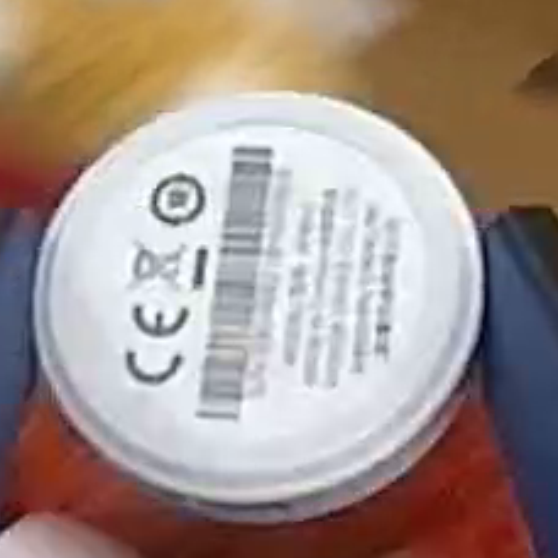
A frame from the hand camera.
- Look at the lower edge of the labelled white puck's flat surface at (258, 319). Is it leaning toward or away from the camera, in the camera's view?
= Toward the camera.
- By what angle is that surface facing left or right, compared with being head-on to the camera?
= Left by 7°.
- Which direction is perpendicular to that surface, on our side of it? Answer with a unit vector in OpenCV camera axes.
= (-0.10, -0.43, -0.90)
